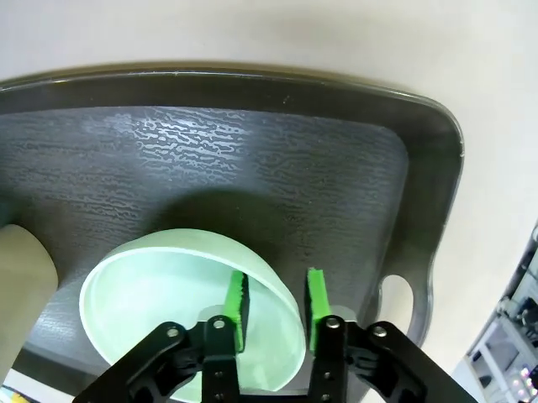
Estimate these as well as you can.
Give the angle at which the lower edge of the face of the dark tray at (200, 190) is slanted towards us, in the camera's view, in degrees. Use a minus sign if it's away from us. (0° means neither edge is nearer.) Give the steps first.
Normal (right, down, forward): x=0.00, y=0.40, z=-0.92
Result: -22

